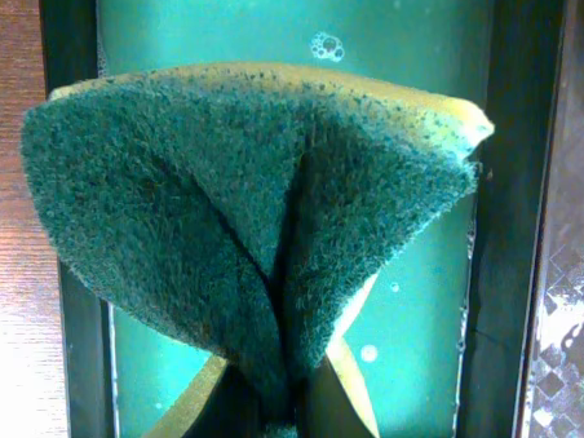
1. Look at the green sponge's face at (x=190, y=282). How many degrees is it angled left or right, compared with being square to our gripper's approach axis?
4° left
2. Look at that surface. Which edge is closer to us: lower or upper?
upper
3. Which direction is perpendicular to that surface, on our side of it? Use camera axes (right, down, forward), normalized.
x=-0.05, y=0.22, z=-0.97
